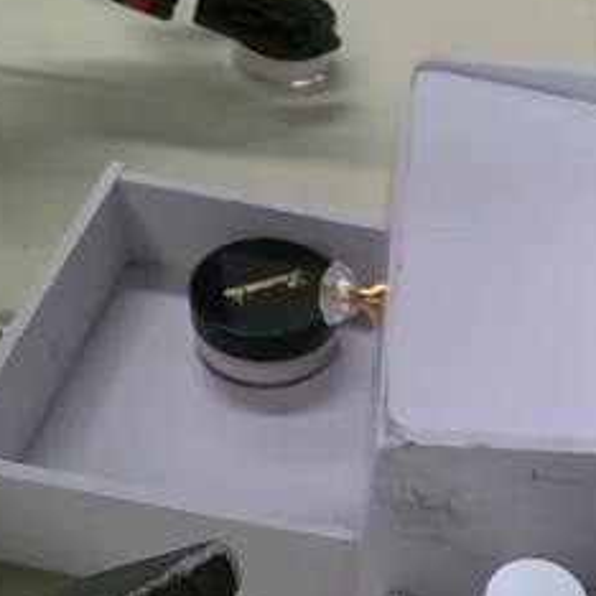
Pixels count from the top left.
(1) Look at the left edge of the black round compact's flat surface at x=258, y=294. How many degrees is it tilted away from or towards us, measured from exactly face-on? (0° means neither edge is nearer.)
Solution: 0 degrees
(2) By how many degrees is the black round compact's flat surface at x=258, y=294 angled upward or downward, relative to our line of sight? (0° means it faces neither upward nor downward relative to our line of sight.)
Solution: up by 45 degrees
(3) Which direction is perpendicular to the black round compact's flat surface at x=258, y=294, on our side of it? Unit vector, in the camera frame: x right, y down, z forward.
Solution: [0.02, -0.70, -0.71]
